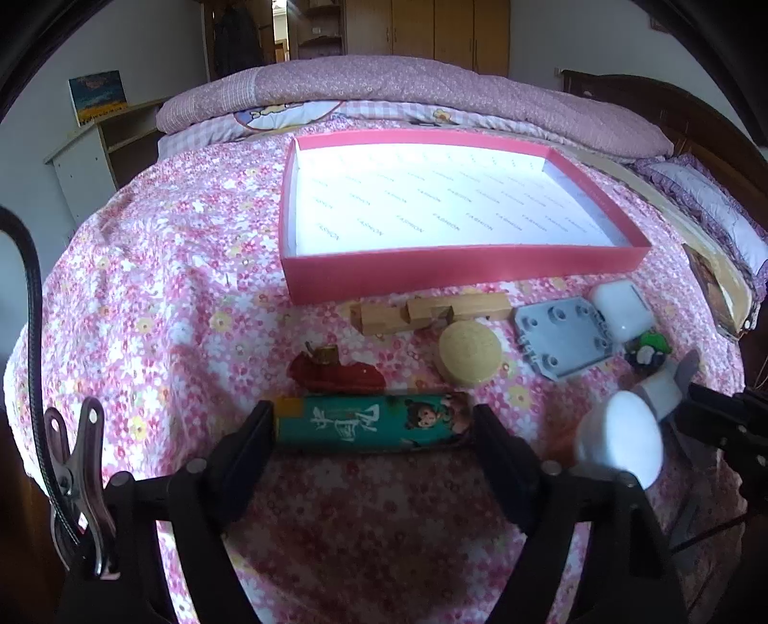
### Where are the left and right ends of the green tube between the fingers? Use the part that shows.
273,422 and 471,418

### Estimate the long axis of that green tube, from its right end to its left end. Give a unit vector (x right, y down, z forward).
(-1.00, 0.01, -0.06)

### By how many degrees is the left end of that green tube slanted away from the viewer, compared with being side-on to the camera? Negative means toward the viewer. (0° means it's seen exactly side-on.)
-1

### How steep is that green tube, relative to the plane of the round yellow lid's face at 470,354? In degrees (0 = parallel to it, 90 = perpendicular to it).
0 degrees

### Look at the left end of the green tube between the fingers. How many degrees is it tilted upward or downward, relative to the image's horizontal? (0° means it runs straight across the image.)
Down by 1 degree

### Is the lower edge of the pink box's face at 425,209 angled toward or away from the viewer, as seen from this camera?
Toward

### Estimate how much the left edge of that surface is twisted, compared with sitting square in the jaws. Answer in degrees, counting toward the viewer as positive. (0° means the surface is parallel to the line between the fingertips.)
0

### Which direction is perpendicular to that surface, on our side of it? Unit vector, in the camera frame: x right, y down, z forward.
(0.05, -0.59, -0.80)

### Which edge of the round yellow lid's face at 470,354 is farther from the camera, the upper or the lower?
Upper

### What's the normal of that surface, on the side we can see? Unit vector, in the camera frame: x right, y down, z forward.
(0.05, -0.52, -0.85)

